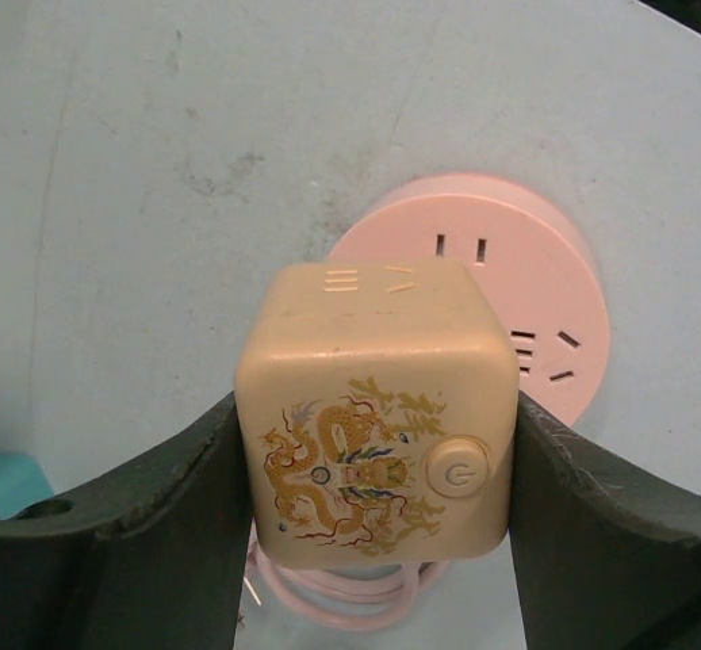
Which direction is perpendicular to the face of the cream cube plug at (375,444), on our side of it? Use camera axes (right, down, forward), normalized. x=-0.02, y=0.28, z=-0.96
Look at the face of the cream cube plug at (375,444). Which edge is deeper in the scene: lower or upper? Lower
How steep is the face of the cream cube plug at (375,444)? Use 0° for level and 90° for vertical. 18 deg
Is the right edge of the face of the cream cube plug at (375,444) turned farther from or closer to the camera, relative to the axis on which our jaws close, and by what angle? Farther by 3 deg
